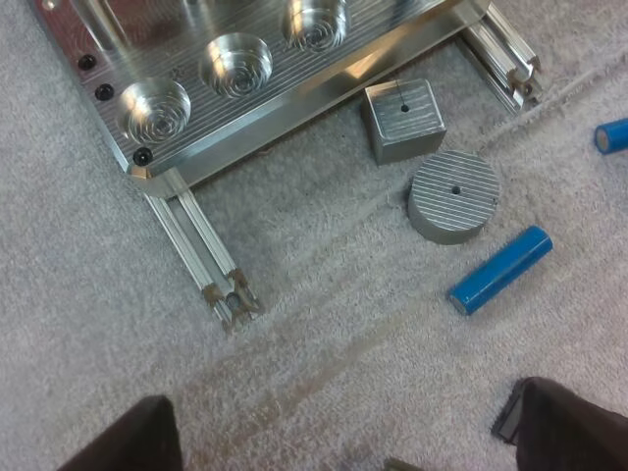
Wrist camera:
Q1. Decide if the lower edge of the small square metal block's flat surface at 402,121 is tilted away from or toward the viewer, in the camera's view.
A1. Toward.

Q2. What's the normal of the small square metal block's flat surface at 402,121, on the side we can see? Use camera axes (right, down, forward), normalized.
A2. [-0.05, -0.29, -0.96]

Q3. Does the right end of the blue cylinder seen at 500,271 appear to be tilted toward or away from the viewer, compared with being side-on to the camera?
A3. Away.

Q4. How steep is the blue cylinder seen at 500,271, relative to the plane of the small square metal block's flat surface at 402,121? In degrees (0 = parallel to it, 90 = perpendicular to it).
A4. 0°.

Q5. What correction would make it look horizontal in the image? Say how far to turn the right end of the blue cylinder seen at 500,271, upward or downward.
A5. Turn it down by 38°.

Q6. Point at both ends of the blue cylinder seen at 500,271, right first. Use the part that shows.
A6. 547,234 and 455,307

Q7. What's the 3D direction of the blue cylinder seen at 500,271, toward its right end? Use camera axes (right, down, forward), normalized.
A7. [0.80, -0.59, 0.14]

